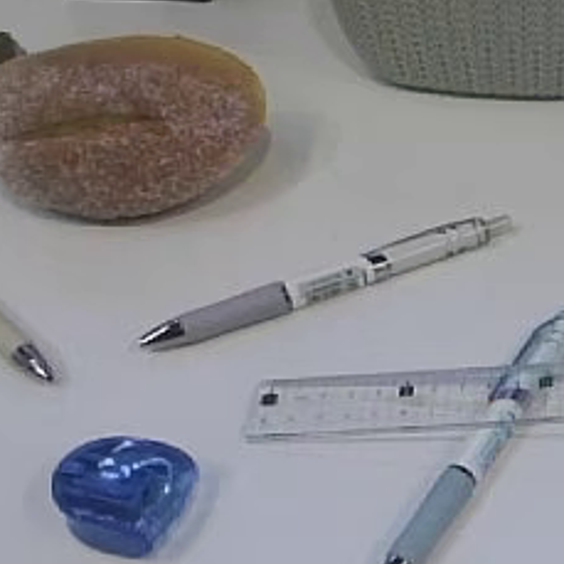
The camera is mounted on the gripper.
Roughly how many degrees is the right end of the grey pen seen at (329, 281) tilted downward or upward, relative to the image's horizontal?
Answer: up by 19°
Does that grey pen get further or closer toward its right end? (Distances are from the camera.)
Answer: further
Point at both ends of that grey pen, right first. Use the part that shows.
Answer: (510, 220) and (139, 345)
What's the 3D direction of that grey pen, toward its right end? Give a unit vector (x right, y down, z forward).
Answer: x=0.93, y=-0.33, z=0.14
